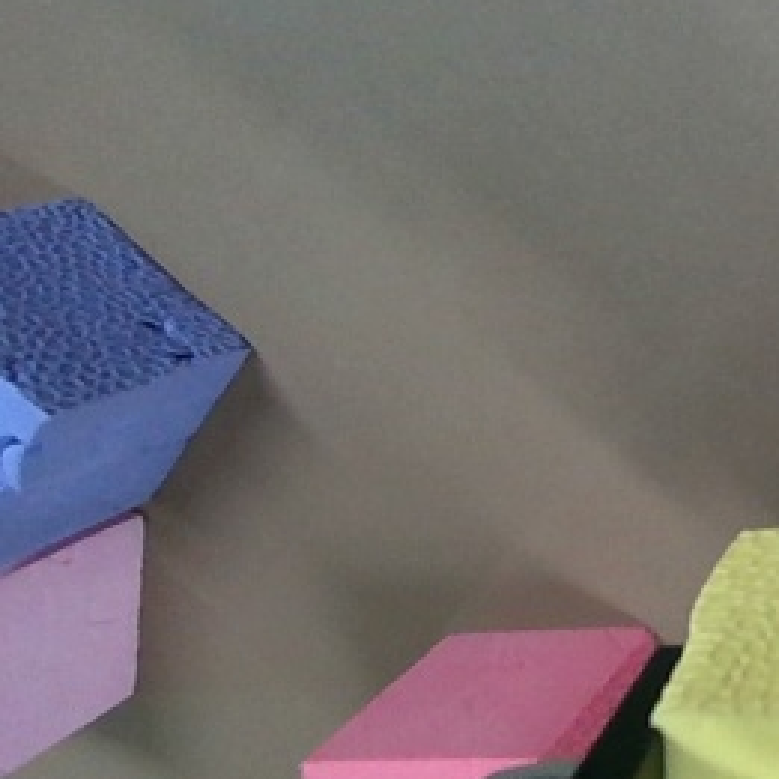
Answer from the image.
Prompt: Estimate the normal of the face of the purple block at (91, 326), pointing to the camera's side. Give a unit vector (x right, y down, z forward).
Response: x=0.42, y=-0.68, z=-0.60

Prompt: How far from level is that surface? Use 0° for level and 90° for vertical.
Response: 88 degrees

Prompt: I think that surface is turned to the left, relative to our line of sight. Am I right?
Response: No

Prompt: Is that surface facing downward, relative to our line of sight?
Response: No

